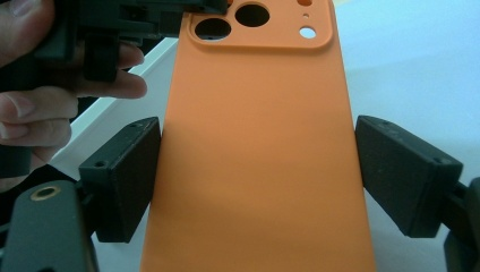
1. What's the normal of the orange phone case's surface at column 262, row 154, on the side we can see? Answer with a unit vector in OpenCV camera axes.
x=-0.02, y=-0.35, z=-0.94
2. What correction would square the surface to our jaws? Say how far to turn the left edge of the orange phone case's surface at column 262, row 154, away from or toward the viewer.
Turn it toward the viewer by 1°
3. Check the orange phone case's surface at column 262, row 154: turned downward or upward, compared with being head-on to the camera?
Upward
